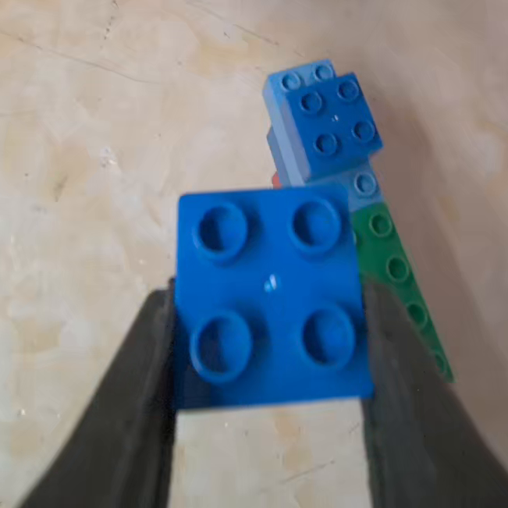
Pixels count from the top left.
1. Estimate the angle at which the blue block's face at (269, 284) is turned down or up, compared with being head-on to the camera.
10 degrees up
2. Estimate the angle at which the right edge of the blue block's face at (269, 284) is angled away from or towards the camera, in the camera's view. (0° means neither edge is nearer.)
3 degrees away
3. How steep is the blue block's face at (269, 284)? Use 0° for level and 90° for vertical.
9 degrees
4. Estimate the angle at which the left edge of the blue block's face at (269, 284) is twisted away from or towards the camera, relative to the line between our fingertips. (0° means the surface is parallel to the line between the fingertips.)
2 degrees towards
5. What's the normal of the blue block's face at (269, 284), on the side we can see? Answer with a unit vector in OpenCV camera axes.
x=0.02, y=-0.21, z=-0.98
